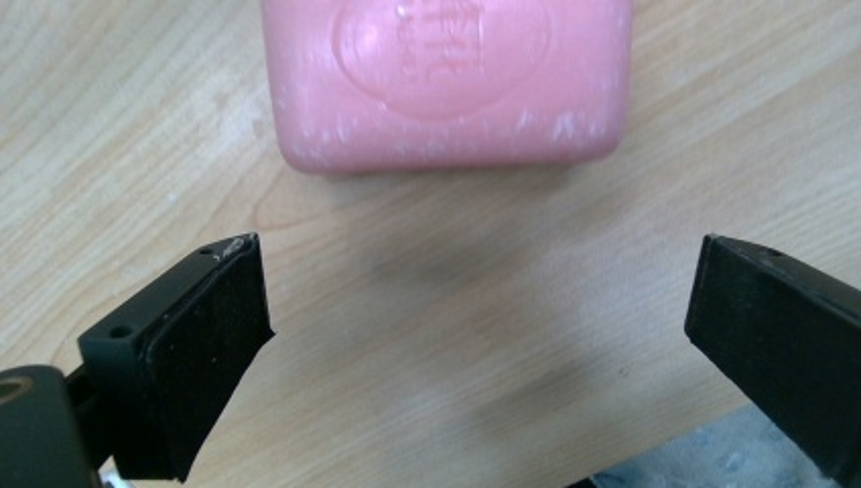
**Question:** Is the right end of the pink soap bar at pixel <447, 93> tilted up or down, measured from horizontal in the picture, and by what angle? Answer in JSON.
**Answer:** {"direction": "up", "degrees": 3}

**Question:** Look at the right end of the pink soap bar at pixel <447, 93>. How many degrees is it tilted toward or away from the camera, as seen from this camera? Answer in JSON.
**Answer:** {"direction": "toward", "degrees": 2}

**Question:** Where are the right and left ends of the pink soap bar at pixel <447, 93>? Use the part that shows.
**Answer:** <628, 83> and <272, 102>

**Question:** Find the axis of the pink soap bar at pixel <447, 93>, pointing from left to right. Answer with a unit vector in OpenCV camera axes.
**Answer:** x=1.00, y=-0.03, z=-0.08

